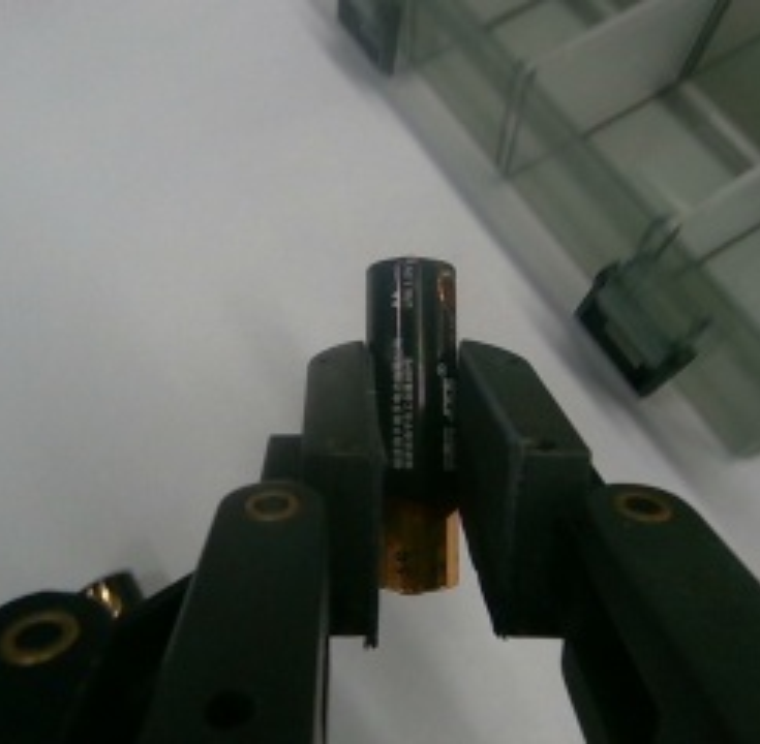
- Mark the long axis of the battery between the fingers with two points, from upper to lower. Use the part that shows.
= (x=414, y=258) and (x=424, y=593)
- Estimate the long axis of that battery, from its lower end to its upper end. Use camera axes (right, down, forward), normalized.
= x=-0.02, y=-0.99, z=0.10
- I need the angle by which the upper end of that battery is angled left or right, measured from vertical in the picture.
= 2° left
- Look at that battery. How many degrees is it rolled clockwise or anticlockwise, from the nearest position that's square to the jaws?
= 1° anticlockwise
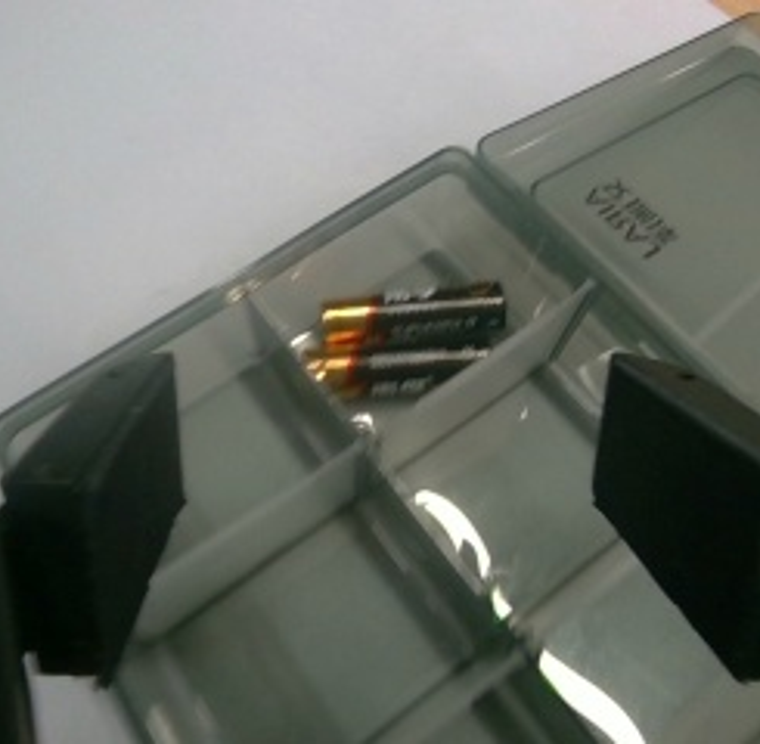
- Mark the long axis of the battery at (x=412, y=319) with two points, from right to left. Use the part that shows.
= (x=505, y=309) and (x=322, y=329)
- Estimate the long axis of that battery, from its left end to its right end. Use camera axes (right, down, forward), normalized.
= x=0.99, y=-0.11, z=0.13
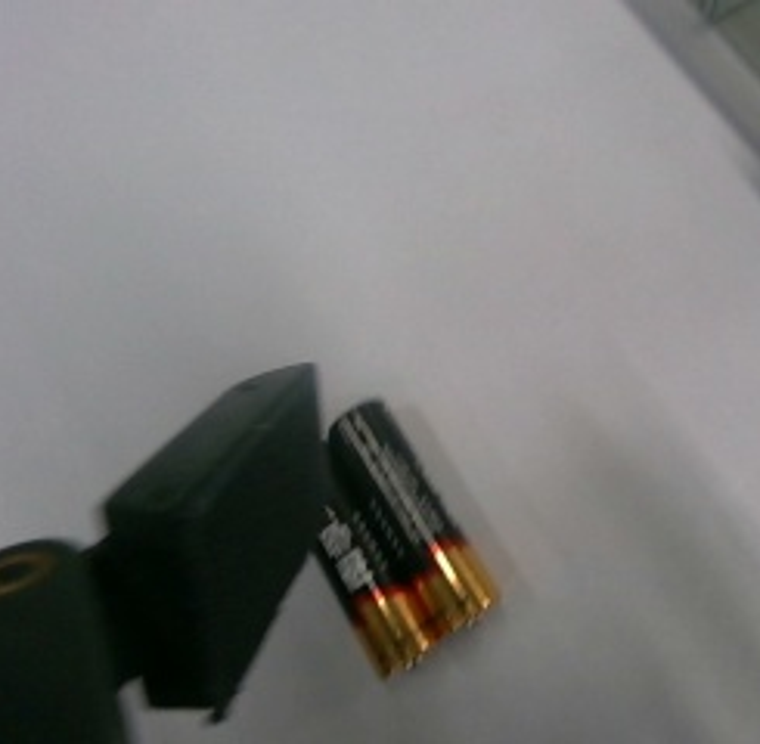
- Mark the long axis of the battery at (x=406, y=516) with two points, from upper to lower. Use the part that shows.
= (x=339, y=416) and (x=474, y=619)
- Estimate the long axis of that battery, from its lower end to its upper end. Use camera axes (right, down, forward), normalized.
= x=-0.53, y=-0.79, z=0.31
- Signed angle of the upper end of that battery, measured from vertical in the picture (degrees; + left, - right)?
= 34
